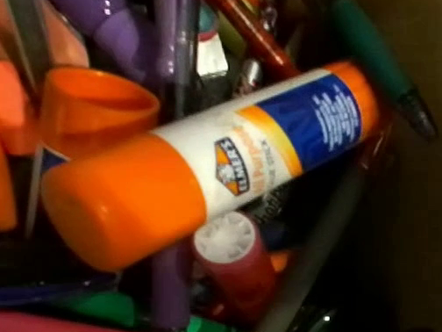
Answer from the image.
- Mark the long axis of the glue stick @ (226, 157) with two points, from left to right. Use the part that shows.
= (61, 236) and (371, 87)
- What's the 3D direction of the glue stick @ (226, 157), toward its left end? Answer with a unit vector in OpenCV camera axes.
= (-0.77, 0.42, -0.47)
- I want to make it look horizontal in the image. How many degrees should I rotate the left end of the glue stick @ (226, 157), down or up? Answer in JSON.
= {"turn": "up", "degrees": 26}
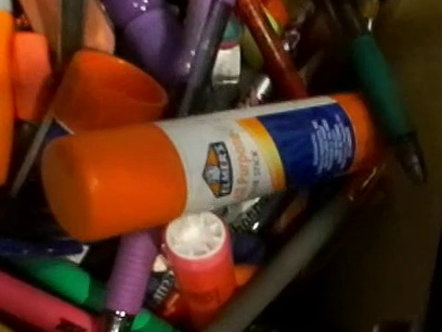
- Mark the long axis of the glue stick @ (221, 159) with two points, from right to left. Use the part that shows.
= (377, 127) and (46, 195)
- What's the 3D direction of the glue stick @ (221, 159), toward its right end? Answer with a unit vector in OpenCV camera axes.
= (0.84, -0.20, 0.50)
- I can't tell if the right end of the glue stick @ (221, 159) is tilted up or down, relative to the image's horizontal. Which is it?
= up
